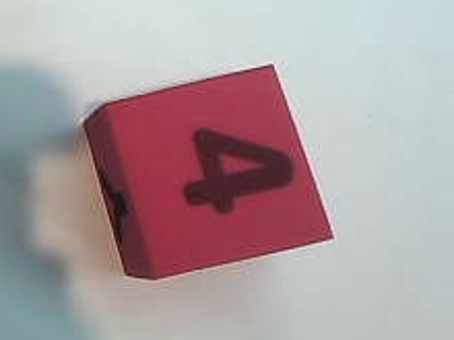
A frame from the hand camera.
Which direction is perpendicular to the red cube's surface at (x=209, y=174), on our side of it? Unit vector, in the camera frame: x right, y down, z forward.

(0.26, -0.10, -0.96)

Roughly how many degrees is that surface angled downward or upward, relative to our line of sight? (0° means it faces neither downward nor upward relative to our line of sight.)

Up by 5 degrees.

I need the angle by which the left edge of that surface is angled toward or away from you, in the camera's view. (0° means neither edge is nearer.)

Toward by 14 degrees.

